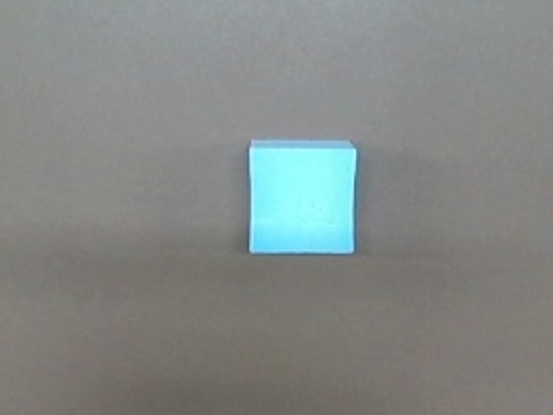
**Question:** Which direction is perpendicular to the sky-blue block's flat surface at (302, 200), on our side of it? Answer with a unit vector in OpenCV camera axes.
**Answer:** x=-0.02, y=0.21, z=-0.98

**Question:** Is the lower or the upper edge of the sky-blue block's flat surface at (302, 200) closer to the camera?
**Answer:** Upper.

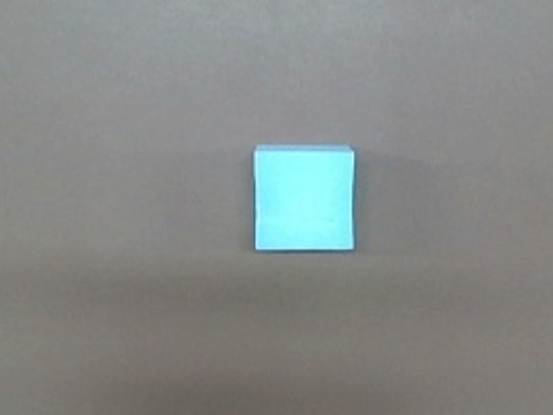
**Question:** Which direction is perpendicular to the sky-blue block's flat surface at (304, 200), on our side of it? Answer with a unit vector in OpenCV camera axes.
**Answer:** x=-0.05, y=0.14, z=-0.99

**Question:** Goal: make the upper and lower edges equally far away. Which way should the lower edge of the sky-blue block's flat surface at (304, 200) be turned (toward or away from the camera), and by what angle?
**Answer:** Turn it toward the camera by 8 deg.

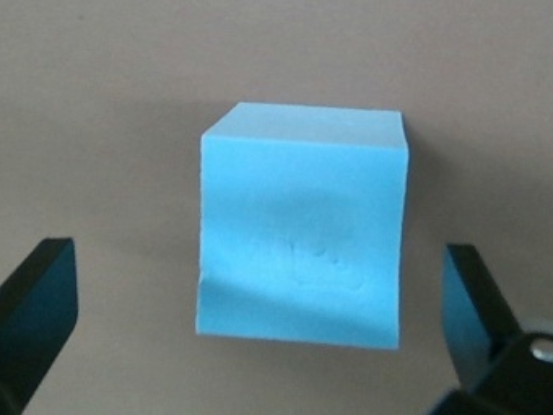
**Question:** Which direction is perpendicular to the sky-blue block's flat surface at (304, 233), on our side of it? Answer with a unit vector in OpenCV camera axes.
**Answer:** x=-0.09, y=0.27, z=-0.96

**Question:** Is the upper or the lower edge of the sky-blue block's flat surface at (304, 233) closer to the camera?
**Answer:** Upper.

